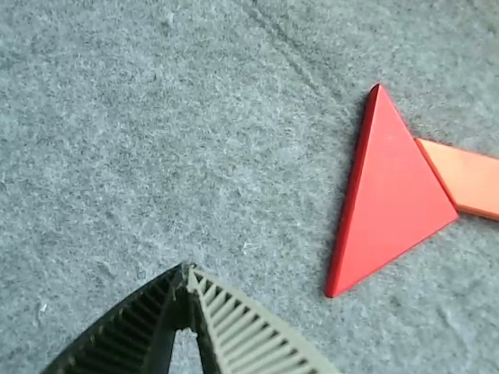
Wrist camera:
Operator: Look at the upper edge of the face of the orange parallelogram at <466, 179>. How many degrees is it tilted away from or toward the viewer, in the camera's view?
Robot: 15° away from the viewer
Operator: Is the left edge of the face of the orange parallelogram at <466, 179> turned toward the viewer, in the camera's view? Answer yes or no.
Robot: yes
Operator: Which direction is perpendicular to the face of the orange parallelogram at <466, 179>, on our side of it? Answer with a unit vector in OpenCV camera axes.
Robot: [0.21, -0.20, -0.96]
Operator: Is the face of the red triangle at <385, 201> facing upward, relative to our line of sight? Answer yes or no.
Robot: yes
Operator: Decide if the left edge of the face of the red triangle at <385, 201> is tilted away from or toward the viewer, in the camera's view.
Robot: toward the viewer
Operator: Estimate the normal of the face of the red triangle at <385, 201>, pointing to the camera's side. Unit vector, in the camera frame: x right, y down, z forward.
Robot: [0.21, -0.19, -0.96]
